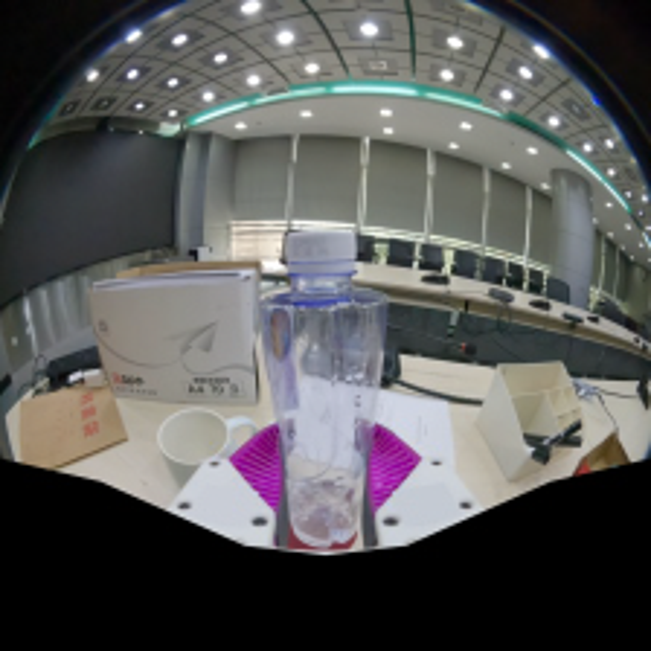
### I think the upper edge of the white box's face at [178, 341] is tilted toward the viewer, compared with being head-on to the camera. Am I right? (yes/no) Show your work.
Normal (right, down, forward): x=0.20, y=0.41, z=-0.89
Result: Yes

